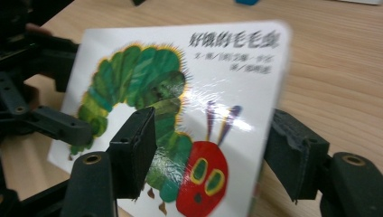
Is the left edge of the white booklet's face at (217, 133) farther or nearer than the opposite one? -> farther
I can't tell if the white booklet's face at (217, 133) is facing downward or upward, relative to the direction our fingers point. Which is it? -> upward
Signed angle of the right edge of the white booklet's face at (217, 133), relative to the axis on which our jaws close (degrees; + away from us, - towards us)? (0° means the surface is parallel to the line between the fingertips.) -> -28
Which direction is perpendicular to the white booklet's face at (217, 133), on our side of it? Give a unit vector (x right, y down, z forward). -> x=-0.45, y=-0.24, z=-0.86
